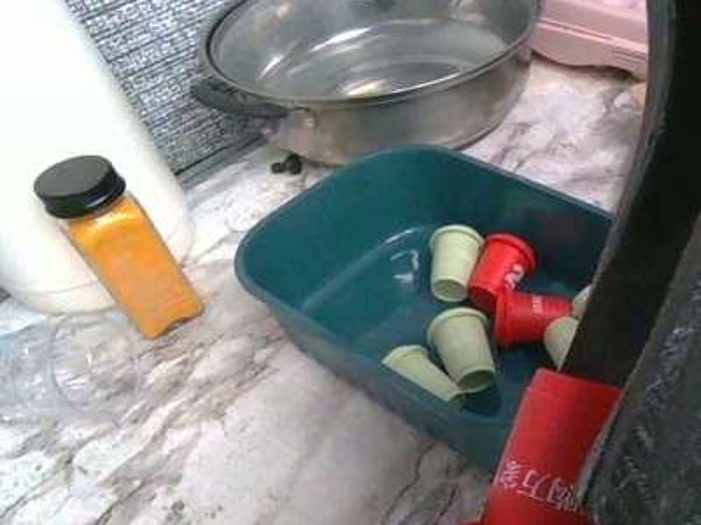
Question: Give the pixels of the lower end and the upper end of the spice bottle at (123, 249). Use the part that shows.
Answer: (177, 326) and (61, 162)

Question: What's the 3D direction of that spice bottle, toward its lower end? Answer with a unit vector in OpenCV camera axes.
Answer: [0.31, 0.79, 0.52]

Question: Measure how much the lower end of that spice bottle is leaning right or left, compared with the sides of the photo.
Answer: right by 35°

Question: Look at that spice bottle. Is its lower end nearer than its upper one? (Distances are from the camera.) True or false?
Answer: false

